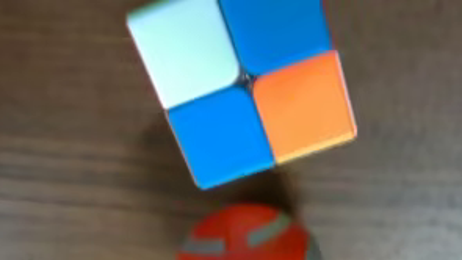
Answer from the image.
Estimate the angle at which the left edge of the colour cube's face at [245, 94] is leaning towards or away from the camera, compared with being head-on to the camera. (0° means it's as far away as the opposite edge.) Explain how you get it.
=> Normal (right, down, forward): [-0.06, 0.25, -0.97]
Result: 2° away
